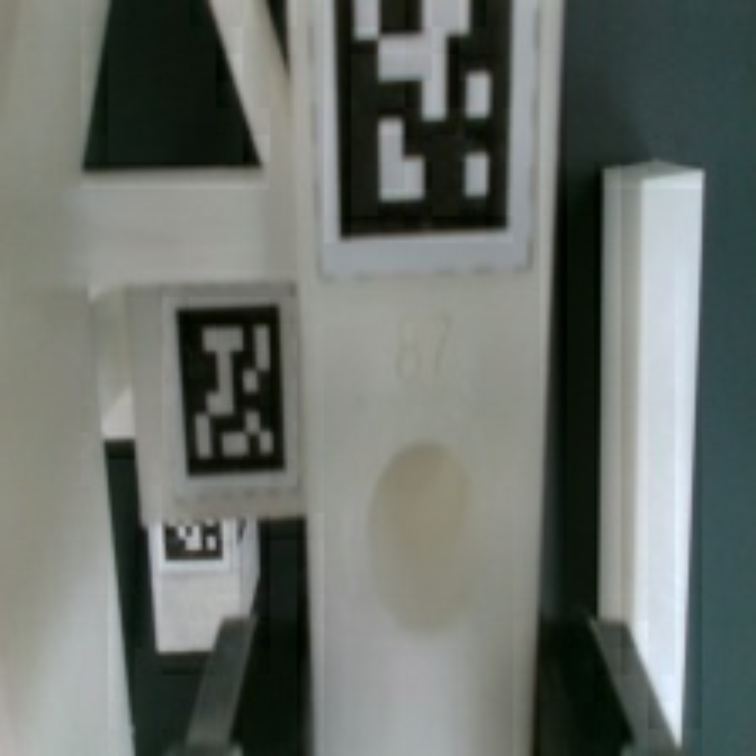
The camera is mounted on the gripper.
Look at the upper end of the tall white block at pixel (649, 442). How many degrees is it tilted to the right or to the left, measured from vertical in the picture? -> 0 degrees
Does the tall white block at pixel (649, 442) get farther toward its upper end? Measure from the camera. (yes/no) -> No
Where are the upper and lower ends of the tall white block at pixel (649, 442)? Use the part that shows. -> (649, 164) and (648, 729)
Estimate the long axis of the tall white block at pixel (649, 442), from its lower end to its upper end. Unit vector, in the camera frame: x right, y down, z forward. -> [-0.12, -0.96, -0.24]
